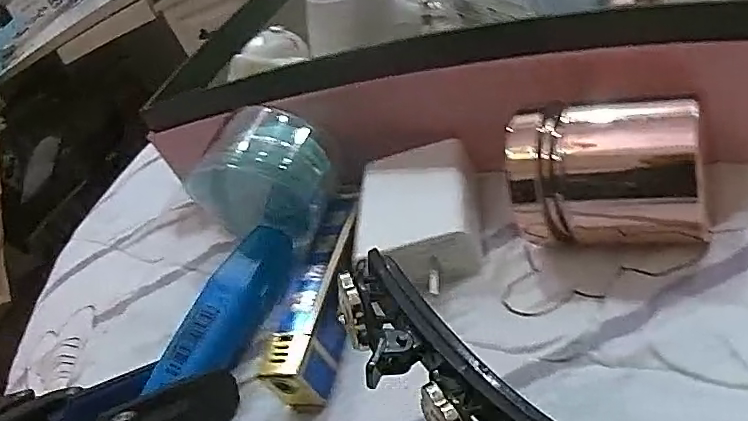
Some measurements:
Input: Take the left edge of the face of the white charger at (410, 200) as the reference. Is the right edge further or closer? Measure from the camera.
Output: closer
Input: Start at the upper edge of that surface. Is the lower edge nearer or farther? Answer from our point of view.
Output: nearer
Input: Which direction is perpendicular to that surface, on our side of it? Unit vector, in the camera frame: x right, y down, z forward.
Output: (-0.40, -0.69, -0.60)
